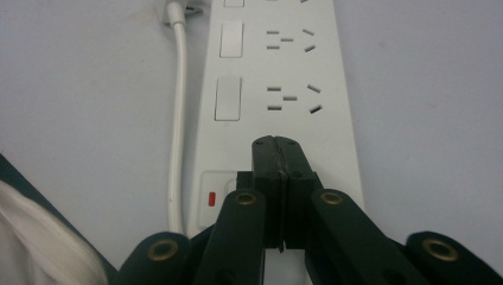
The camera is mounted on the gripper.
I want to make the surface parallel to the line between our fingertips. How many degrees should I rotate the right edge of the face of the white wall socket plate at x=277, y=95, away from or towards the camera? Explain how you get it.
Normal (right, down, forward): x=0.00, y=-0.38, z=-0.92
Line between the fingertips: x=1.00, y=0.01, z=0.01
Result: Turn it away from the camera by 1 degree.
